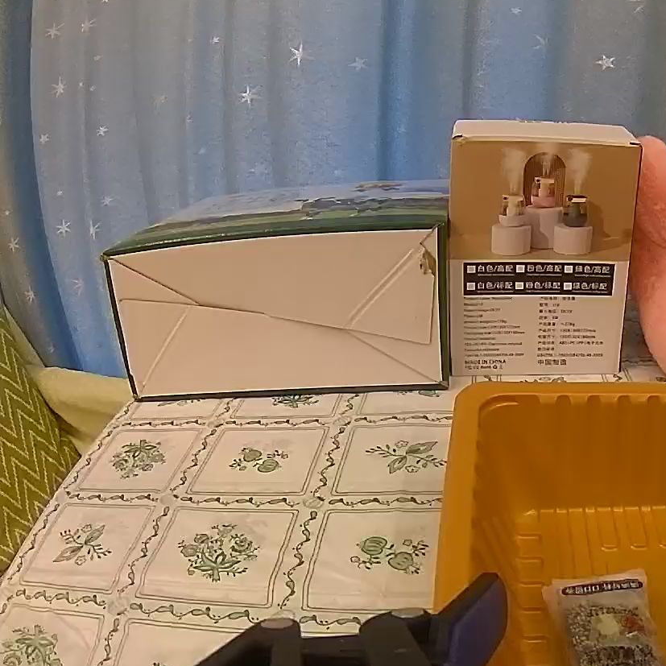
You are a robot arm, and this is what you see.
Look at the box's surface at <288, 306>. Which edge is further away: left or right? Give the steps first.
Normal (right, down, forward): (-0.22, 0.34, -0.91)
Result: left
